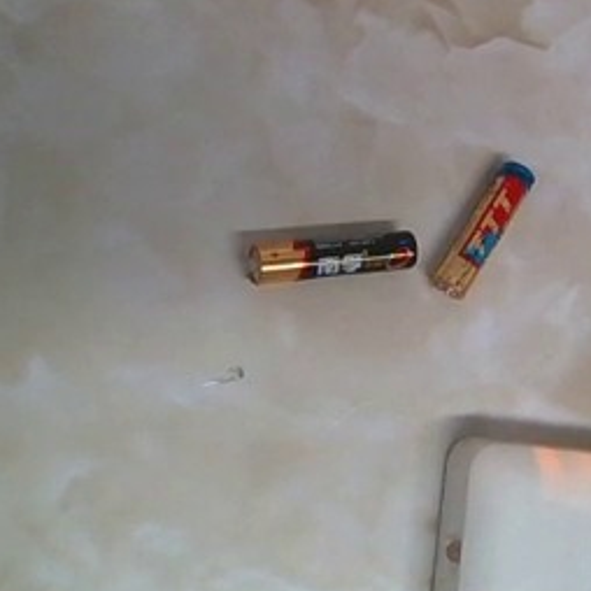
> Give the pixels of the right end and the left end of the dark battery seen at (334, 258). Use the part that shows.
(418, 250) and (249, 266)
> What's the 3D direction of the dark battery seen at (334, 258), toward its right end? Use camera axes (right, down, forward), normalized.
(0.95, -0.10, 0.31)
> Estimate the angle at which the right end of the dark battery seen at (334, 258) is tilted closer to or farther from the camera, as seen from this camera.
farther by 21°
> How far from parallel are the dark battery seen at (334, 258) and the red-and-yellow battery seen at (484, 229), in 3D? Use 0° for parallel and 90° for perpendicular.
48°
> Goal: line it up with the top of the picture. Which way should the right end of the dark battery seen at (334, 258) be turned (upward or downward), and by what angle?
turn it down by 6°
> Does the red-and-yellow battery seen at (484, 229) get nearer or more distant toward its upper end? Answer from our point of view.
more distant
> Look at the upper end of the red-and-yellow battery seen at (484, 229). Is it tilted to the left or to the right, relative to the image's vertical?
right
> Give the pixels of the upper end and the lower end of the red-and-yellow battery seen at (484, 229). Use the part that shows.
(523, 165) and (445, 293)
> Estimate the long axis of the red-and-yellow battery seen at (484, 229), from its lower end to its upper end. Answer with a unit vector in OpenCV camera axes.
(0.56, -0.80, 0.20)
